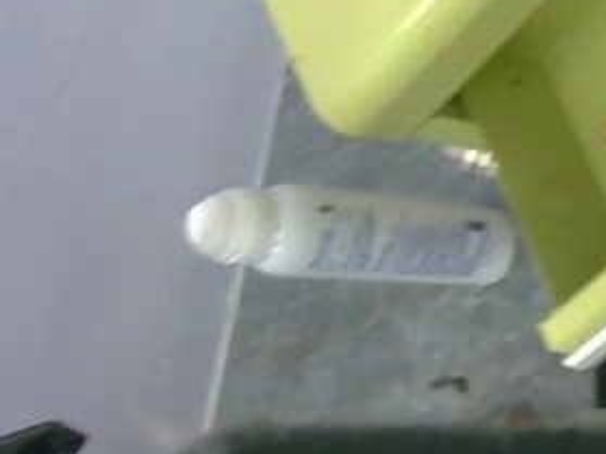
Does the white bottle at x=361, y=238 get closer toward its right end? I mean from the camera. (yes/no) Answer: No
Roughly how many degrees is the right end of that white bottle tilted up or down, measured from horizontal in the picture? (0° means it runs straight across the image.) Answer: 6 degrees down
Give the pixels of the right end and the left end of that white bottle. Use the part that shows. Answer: x=515, y=253 and x=185, y=220
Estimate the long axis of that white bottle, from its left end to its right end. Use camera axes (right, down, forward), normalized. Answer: x=0.88, y=0.12, z=0.45
